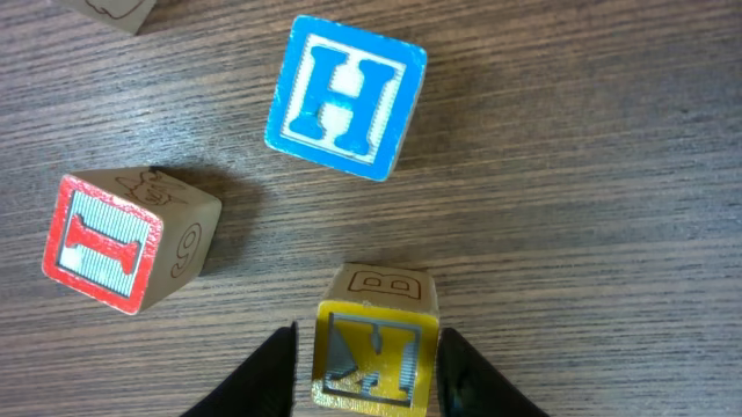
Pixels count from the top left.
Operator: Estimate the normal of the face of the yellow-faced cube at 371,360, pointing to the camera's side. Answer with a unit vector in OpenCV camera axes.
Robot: [-0.09, 0.15, -0.98]
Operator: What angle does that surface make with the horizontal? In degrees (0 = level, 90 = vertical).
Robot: 1°
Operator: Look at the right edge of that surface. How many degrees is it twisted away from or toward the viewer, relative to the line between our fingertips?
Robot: 6° toward
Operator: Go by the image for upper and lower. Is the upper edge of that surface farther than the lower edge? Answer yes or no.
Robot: No
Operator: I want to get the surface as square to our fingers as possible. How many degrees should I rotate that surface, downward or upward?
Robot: Turn it 16° down
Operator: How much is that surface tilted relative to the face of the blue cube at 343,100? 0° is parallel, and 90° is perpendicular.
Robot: 3°
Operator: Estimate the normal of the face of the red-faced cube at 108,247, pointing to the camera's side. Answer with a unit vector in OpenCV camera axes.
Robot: [-0.11, 0.17, -0.98]
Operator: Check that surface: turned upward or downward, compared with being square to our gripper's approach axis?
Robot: Up
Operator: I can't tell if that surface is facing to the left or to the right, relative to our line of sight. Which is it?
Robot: Left
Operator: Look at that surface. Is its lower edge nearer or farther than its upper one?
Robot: Farther
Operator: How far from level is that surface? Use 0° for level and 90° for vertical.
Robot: 1°
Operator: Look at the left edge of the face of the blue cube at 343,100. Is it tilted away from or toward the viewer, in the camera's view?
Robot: Away
